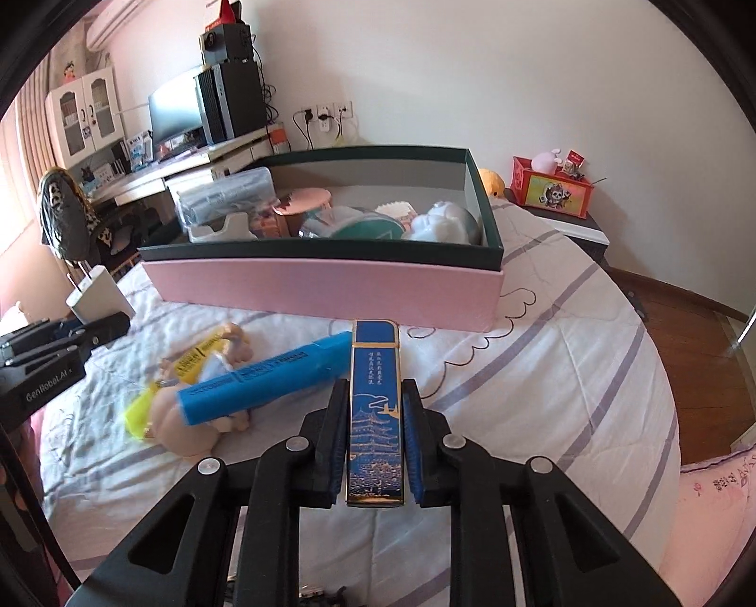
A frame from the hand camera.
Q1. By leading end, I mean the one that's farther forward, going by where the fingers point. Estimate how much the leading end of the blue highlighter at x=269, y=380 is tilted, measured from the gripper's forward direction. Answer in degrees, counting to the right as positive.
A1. 49

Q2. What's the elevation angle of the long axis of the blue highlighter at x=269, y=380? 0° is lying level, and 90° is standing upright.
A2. 18°.

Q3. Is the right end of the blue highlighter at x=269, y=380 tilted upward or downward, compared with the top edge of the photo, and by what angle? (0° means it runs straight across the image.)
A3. 21° up.

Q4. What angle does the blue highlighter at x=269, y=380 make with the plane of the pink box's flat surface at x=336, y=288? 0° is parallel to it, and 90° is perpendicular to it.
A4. 49°.

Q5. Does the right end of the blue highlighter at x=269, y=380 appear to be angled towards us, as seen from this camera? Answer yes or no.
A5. No.

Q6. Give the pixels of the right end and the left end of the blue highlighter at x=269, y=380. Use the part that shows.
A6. x=356, y=345 and x=182, y=412

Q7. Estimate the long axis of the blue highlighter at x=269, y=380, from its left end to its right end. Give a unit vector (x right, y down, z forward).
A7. [0.73, -0.23, 0.64]

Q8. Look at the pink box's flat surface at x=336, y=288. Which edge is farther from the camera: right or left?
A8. Left.

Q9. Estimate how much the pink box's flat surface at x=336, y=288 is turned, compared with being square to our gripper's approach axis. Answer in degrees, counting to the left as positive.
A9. 13

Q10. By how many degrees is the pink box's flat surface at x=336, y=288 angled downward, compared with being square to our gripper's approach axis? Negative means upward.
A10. 30

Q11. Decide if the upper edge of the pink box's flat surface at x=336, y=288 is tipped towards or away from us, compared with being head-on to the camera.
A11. Towards.

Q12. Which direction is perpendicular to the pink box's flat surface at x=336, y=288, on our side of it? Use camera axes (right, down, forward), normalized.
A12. [-0.19, 0.66, -0.73]

